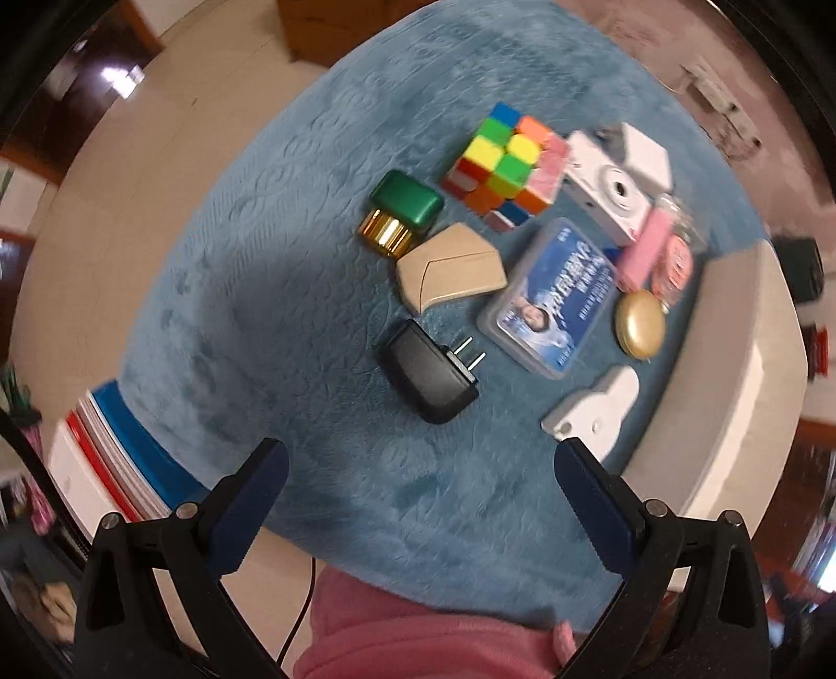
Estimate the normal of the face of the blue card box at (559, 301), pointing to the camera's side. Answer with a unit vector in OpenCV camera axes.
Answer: x=0.07, y=0.02, z=-1.00
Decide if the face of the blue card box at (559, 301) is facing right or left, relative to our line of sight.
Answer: right
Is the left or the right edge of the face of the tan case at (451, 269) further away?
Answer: right
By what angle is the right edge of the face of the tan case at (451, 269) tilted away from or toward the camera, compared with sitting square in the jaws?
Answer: 6° away
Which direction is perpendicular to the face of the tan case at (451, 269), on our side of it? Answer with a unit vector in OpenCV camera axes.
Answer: x=0.11, y=-0.01, z=-0.99
